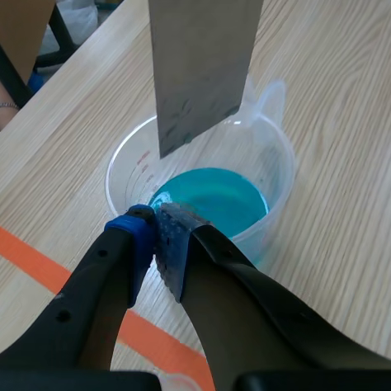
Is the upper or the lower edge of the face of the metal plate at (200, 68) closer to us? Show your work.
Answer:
Normal (right, down, forward): x=0.61, y=0.67, z=-0.42
Result: upper
